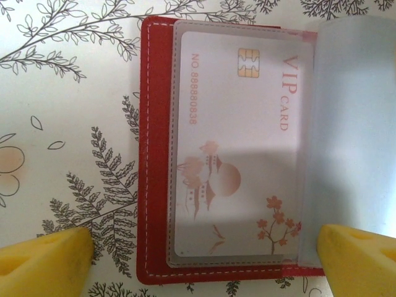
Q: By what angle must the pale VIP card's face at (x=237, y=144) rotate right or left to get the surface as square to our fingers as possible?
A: Turn it left by 5 degrees
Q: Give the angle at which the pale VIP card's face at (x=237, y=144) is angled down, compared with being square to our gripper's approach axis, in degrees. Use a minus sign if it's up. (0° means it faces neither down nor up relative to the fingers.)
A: -30
